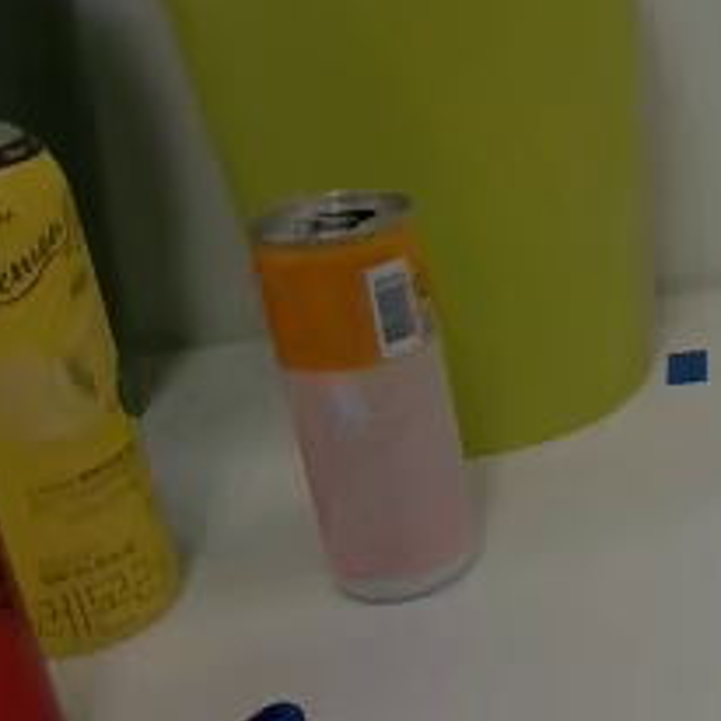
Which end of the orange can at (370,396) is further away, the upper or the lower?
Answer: the lower end
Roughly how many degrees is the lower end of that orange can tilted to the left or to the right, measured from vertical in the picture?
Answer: 13° to the right
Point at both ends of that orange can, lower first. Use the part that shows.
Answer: (415,598) and (325,193)
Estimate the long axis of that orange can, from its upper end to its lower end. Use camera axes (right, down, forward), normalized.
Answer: x=0.19, y=0.91, z=0.37
